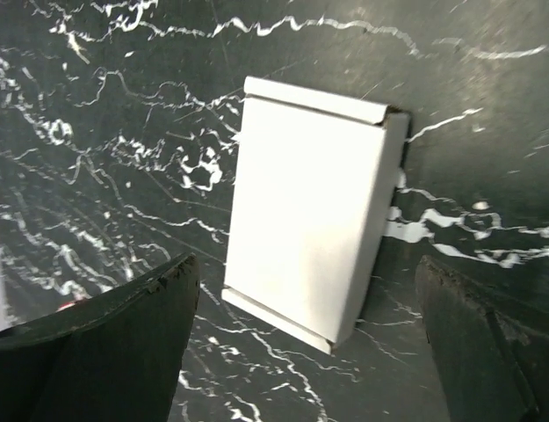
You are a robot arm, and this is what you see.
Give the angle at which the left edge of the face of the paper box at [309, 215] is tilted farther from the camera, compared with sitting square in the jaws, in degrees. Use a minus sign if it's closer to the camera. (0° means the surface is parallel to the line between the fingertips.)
30
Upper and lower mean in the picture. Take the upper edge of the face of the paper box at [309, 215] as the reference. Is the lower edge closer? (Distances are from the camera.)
no
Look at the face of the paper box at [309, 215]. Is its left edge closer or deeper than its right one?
deeper
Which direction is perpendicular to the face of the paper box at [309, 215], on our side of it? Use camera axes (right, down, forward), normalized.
(-0.58, 0.17, -0.80)
